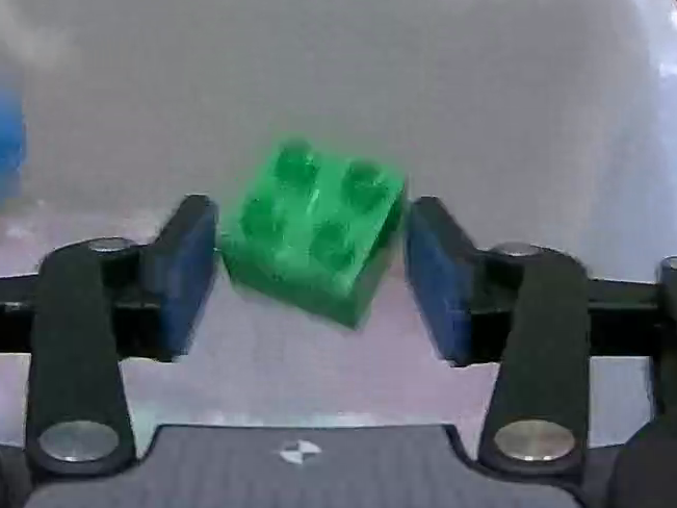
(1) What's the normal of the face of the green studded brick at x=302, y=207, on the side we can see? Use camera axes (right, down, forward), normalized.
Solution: [-0.07, -0.43, -0.90]
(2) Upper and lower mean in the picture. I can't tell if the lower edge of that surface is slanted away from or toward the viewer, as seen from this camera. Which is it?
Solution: toward the viewer
